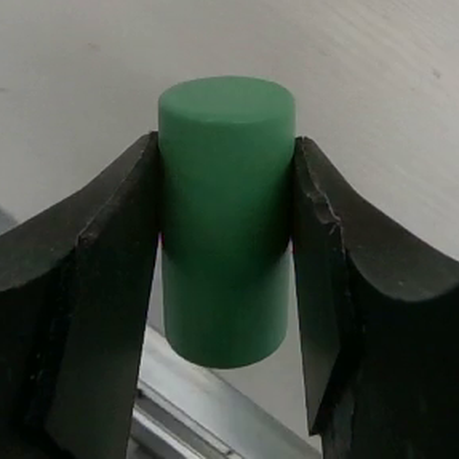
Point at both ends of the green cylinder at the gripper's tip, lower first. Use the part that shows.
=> (221, 367) and (230, 77)
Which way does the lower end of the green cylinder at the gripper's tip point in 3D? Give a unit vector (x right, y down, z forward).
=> x=-0.03, y=0.88, z=0.48
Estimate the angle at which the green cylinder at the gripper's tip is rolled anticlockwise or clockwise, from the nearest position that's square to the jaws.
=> 2 degrees clockwise.
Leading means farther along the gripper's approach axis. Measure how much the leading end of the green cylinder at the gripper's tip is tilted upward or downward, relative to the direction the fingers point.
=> 55 degrees upward.
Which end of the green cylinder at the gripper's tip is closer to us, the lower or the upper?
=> The upper end.
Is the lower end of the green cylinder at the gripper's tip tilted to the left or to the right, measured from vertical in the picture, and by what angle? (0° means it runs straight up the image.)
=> 2 degrees to the left.
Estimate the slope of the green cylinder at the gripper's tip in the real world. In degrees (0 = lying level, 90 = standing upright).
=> 19 degrees.
